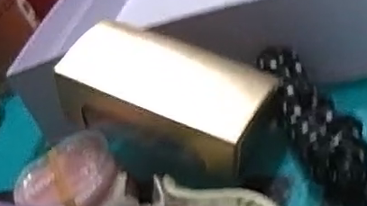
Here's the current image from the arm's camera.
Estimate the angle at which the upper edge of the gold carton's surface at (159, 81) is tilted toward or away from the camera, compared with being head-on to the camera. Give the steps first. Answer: Normal (right, down, forward): (-0.06, -0.61, -0.79)
Result: Away from the camera by 40 deg.
